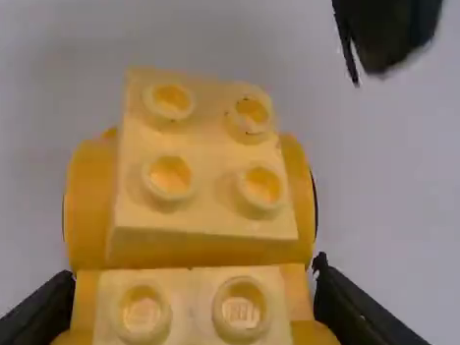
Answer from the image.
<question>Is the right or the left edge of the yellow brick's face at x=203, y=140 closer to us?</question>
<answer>Left.</answer>
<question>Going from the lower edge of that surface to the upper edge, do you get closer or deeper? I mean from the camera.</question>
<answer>Deeper.</answer>
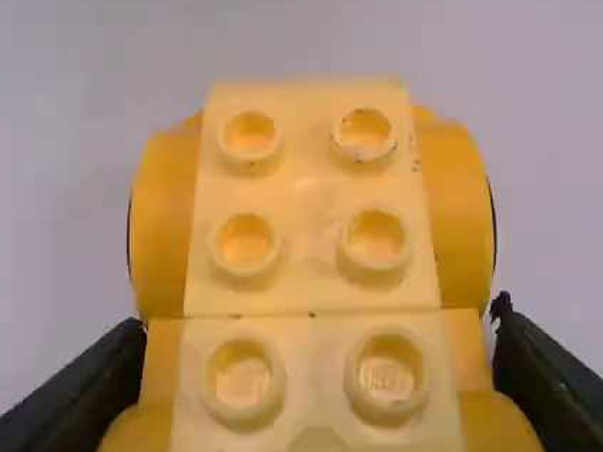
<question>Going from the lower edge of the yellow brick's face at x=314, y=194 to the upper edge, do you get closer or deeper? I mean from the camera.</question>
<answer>Deeper.</answer>
